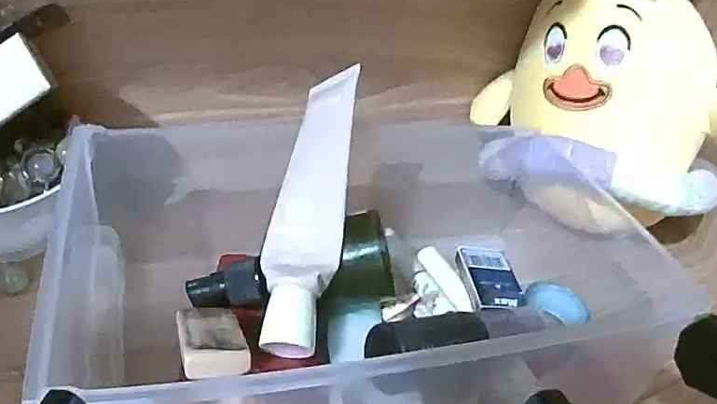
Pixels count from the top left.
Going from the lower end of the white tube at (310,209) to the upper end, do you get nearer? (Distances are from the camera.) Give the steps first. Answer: Ends: upper (338,61); lower (282,358)
Axis, lower to upper (right, down, forward): [0.11, -0.83, 0.55]
Result: no
